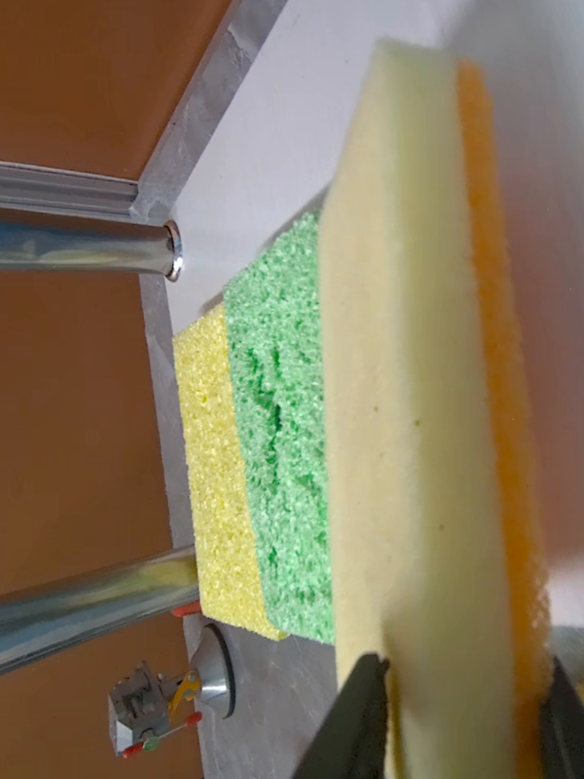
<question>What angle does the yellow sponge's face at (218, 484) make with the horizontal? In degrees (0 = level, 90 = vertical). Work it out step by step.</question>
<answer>Normal (right, down, forward): x=-0.88, y=0.08, z=-0.46
Up: x=-0.89, y=0.09, z=-0.44
Result: 1°.</answer>
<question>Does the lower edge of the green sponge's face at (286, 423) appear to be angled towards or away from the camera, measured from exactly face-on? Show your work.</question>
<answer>Normal (right, down, forward): x=-0.89, y=0.09, z=-0.46
Result: Away.</answer>
